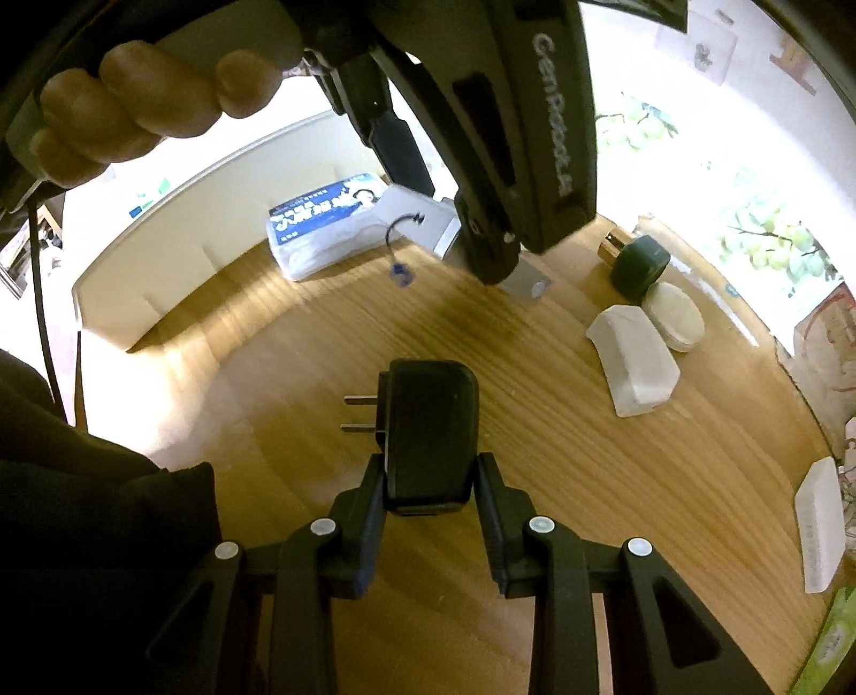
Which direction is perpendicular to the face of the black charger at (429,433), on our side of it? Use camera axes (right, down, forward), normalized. (0.04, -0.40, -0.92)
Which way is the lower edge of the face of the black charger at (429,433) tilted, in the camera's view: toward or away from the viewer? Toward
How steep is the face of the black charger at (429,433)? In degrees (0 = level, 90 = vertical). 7 deg
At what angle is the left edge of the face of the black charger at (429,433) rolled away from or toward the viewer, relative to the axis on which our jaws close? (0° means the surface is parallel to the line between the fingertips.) Toward by 3 deg
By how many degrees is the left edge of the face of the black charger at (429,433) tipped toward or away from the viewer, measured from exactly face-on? Toward by 3 deg
